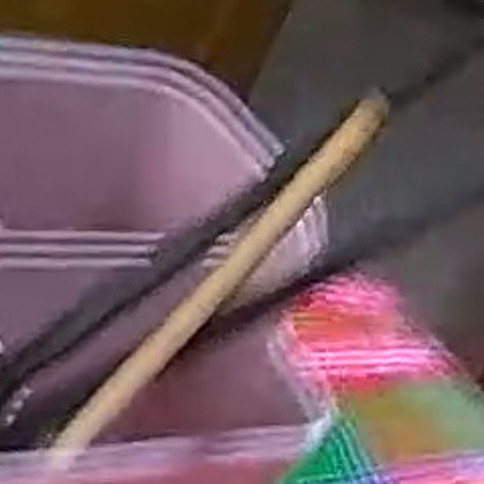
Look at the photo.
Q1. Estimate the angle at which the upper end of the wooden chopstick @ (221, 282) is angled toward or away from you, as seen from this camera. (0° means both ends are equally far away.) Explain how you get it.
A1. Ends: upper (380, 104); lower (57, 458)
Axis, lower to upper (right, down, forward): [0.65, -0.71, -0.27]
Result: 18 degrees toward me

